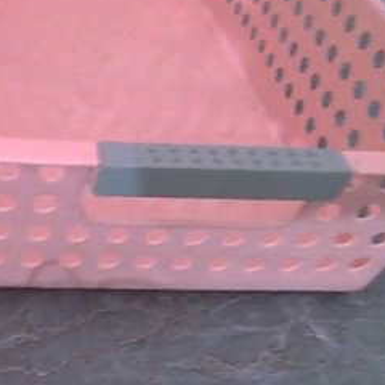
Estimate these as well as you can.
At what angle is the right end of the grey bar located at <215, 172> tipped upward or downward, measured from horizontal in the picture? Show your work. Ends: right <350, 175>; left <96, 169>
Result: down by 1 deg
